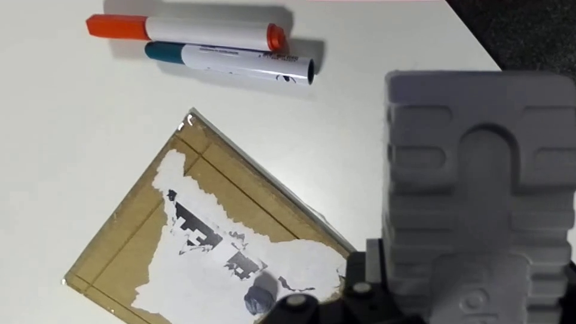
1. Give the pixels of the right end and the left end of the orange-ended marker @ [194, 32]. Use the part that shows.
[286, 38] and [86, 24]
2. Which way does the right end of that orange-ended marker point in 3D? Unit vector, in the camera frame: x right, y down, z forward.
(0.94, 0.09, -0.33)
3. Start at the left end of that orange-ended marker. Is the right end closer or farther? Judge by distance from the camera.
closer
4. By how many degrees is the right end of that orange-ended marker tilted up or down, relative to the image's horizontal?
4 degrees down
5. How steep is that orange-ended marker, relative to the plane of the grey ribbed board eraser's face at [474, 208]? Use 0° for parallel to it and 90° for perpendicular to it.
8 degrees
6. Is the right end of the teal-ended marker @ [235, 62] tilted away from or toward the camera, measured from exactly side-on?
toward
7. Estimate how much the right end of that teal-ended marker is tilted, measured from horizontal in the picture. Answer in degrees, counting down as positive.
8
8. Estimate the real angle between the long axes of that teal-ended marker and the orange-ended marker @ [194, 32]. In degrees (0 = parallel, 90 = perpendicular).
3 degrees
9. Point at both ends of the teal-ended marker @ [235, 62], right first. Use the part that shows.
[314, 73] and [144, 49]
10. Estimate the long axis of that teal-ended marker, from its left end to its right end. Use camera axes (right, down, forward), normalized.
(0.93, 0.14, -0.34)
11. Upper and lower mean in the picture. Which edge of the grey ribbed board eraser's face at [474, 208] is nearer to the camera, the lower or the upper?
upper
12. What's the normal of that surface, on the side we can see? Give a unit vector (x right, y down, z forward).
(-0.20, 0.09, -0.98)
